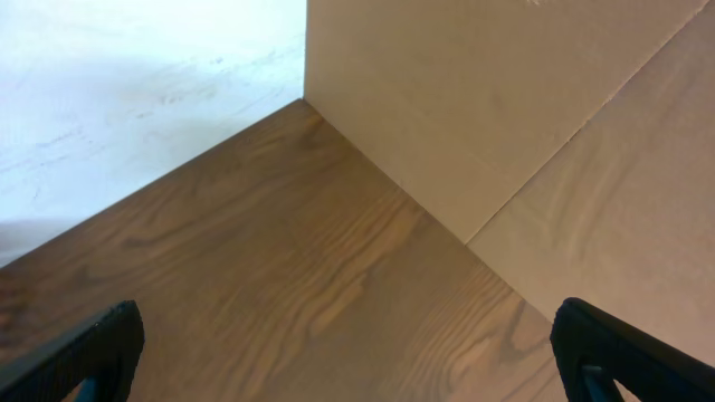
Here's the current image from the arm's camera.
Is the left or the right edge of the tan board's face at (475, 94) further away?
Left

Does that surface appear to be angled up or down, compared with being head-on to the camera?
Down

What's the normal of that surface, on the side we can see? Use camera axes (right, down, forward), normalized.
(-0.71, 0.55, -0.43)

